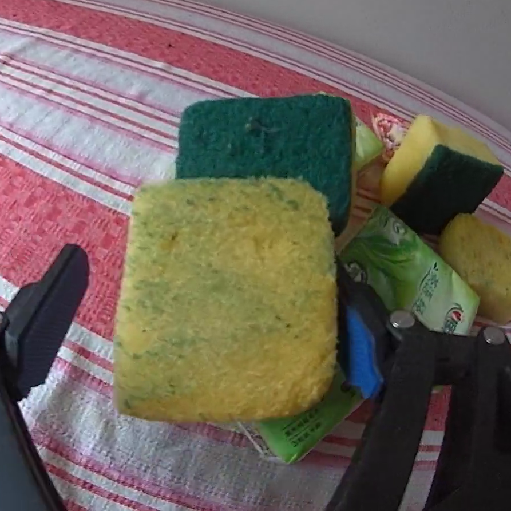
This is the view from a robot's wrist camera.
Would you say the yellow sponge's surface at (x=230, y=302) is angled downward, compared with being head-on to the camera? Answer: no
